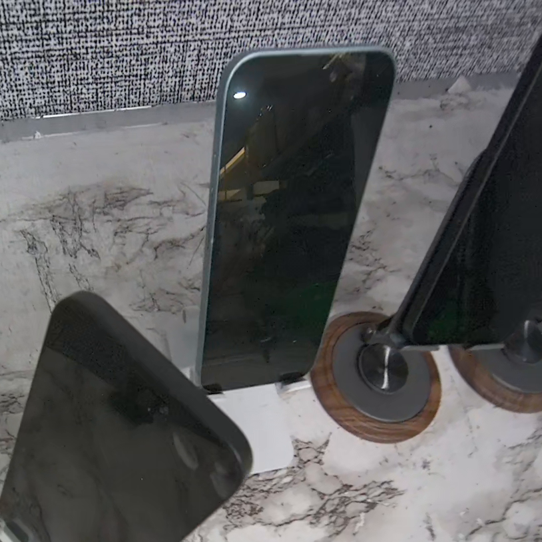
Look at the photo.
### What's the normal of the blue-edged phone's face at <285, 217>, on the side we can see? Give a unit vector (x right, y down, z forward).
[0.41, 0.43, -0.80]

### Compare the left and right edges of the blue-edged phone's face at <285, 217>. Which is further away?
right

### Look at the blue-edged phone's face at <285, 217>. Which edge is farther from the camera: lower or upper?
lower

